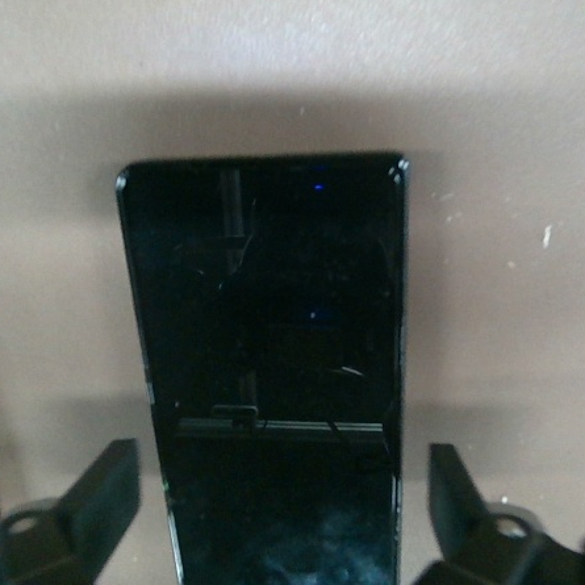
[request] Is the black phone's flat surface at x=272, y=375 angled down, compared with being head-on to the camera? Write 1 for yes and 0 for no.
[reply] 1
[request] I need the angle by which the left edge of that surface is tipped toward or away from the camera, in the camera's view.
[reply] away by 7 degrees
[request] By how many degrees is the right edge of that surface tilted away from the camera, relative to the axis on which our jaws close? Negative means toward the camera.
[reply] -2
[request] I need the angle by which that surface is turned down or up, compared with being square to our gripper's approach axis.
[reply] down by 11 degrees
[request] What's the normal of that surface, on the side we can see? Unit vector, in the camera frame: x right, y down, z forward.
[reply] (-0.08, 0.34, -0.94)
